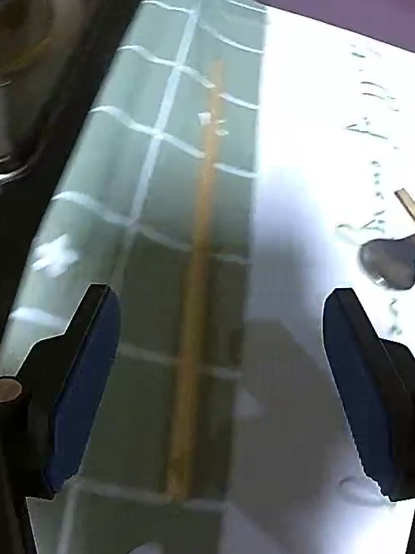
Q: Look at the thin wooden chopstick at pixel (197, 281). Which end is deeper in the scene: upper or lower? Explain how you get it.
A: Ends: upper (219, 60); lower (176, 500)
Axis, lower to upper (right, down, forward): [0.08, -0.89, 0.45]
Result: the upper end
